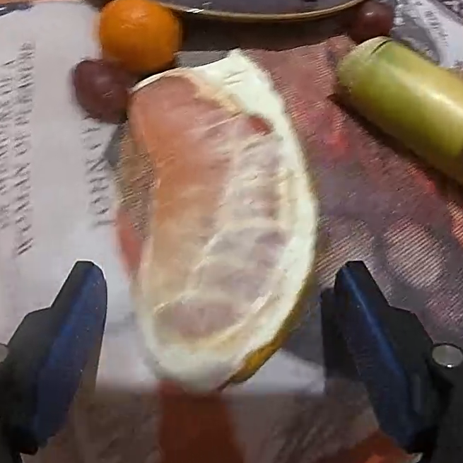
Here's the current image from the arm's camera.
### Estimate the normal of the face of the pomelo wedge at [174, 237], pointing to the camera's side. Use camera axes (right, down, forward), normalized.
(-0.17, -0.43, -0.88)

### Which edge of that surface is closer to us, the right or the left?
right

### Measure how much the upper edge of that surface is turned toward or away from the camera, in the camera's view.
26° away

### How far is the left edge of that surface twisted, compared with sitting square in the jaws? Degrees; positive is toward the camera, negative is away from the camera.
-12

